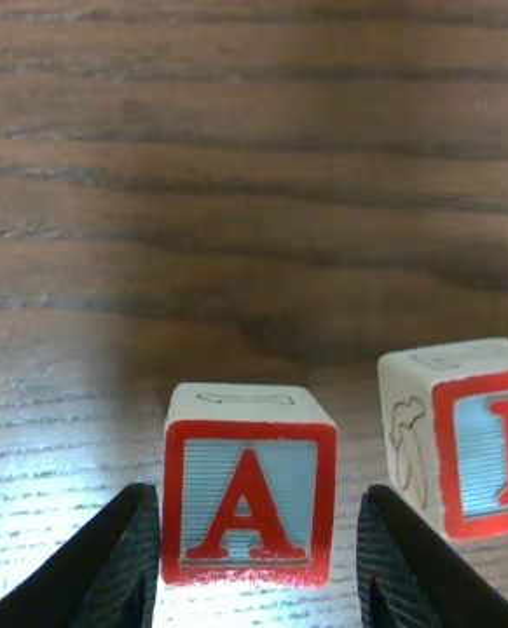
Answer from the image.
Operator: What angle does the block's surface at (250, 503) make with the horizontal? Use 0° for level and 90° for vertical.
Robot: 4°
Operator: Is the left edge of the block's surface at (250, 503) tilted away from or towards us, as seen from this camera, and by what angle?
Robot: 6° towards
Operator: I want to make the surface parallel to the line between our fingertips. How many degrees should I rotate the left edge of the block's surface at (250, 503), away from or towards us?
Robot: turn it 6° away from us
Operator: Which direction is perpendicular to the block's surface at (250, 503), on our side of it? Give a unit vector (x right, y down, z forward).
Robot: [0.11, 0.01, -0.99]
